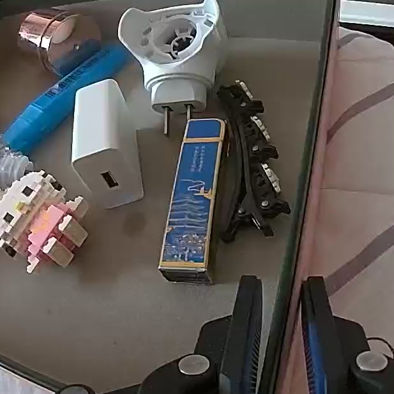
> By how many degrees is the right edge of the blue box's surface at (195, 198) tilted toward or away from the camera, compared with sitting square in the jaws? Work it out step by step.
Normal (right, down, forward): x=-0.21, y=-0.52, z=-0.83
Line between the fingertips: x=0.98, y=0.00, z=-0.20
Result: Toward by 3 degrees.
